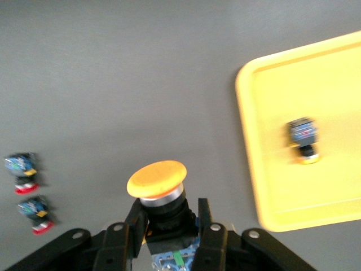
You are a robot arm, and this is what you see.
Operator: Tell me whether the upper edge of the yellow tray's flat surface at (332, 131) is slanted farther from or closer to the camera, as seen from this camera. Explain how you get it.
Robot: Normal (right, down, forward): [-0.06, 0.33, -0.94]
Result: Closer to the camera.
